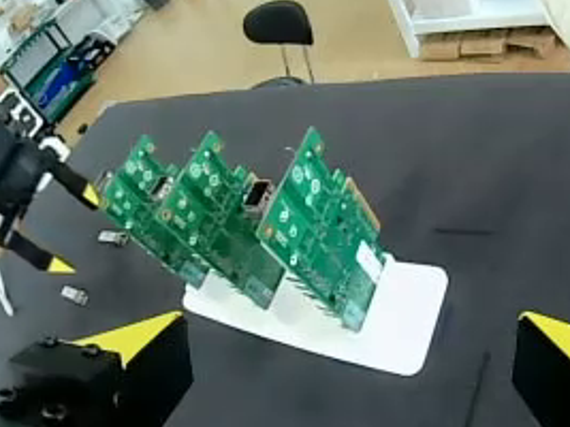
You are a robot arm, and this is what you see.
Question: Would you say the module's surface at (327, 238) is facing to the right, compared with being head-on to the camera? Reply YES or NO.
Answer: YES

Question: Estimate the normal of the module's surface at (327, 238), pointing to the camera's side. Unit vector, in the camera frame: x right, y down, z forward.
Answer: x=0.77, y=0.08, z=-0.63

